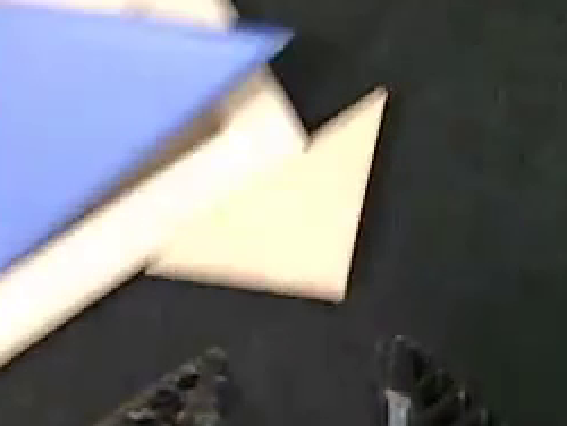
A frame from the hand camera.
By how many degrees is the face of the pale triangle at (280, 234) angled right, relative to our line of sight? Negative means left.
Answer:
5
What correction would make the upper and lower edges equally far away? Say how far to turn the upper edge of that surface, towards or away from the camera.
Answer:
Turn it 14° away from the camera
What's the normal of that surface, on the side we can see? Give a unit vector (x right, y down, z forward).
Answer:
x=0.09, y=0.23, z=-0.97
